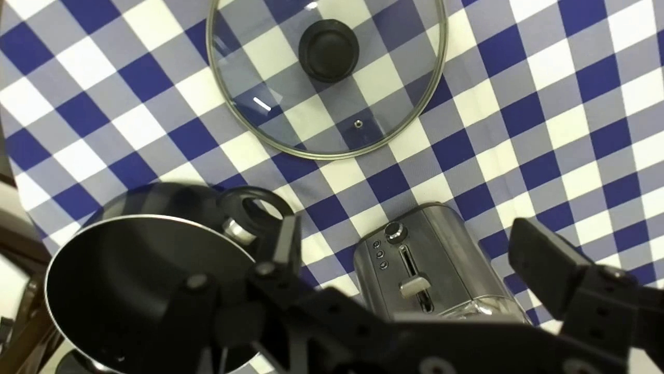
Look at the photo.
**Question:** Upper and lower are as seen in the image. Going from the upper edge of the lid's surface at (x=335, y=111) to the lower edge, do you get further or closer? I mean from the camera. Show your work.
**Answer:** Normal (right, down, forward): (0.03, 0.43, -0.90)
Result: Further

